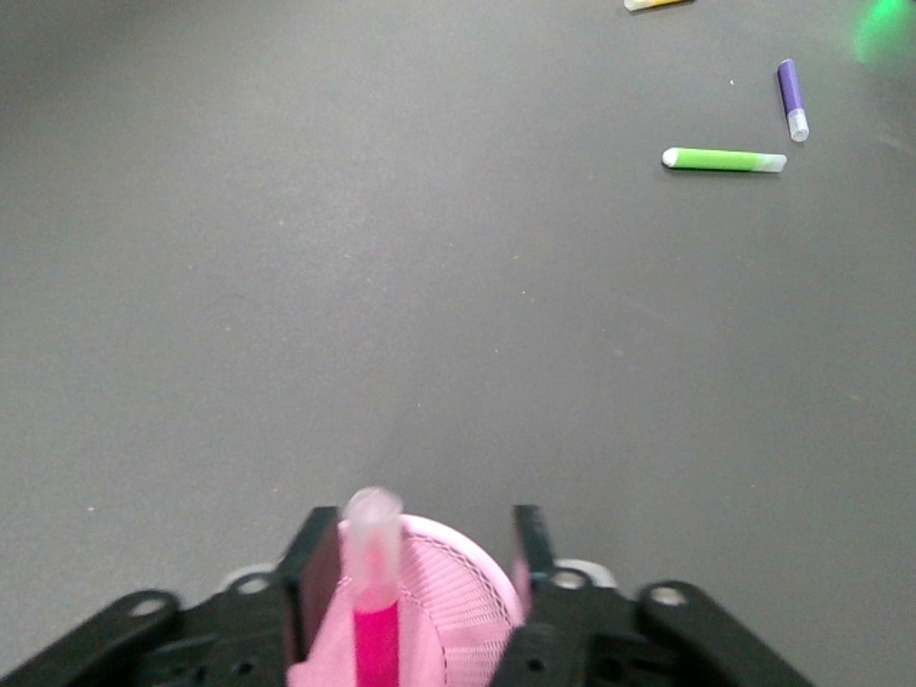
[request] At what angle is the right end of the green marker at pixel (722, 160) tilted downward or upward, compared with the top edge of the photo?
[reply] Down by 3°.
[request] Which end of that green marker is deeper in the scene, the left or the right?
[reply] Right.
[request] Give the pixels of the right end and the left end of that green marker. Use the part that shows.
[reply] (785, 164) and (662, 157)
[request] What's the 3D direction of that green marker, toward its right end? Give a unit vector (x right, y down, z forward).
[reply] x=0.94, y=-0.07, z=0.33
